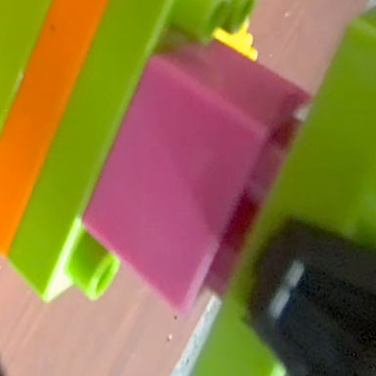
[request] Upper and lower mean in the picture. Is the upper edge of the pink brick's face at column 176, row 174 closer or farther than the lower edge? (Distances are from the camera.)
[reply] closer
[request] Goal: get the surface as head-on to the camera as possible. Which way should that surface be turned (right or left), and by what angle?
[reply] turn it right by 21 degrees
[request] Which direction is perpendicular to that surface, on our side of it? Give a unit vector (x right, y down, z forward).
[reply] [-0.34, 0.32, -0.89]
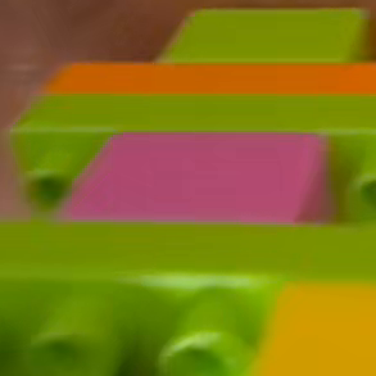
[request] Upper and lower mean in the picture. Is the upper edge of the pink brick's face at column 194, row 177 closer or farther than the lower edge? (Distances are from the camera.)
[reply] farther
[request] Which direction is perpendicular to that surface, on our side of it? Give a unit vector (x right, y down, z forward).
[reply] [-0.15, -0.83, -0.53]
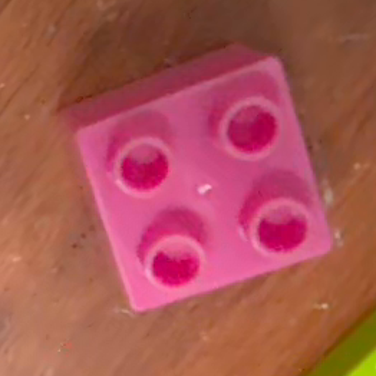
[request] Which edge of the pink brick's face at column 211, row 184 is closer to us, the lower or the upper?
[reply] upper
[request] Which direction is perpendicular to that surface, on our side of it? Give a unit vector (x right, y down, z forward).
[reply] [0.20, 0.17, -0.97]
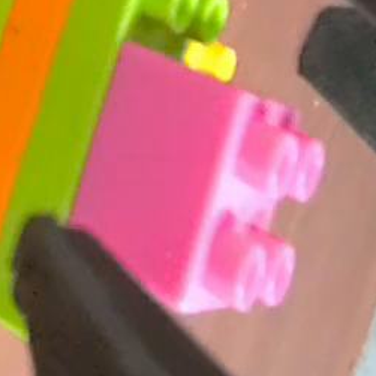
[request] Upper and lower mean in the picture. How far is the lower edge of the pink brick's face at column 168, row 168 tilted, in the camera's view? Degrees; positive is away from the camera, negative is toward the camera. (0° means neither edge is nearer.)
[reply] 2
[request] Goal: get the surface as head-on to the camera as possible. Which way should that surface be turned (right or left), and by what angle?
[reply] turn it right by 17 degrees
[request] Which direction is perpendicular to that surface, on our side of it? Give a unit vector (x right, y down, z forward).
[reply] [-0.28, 0.04, -0.96]
